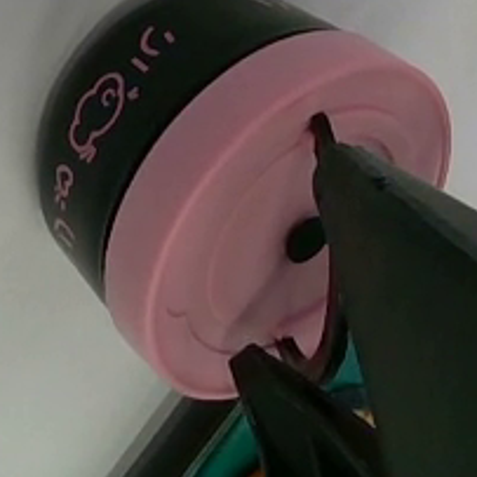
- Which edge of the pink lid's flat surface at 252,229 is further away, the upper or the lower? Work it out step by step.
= Normal (right, down, forward): [0.60, 0.56, -0.57]
Result: Lower
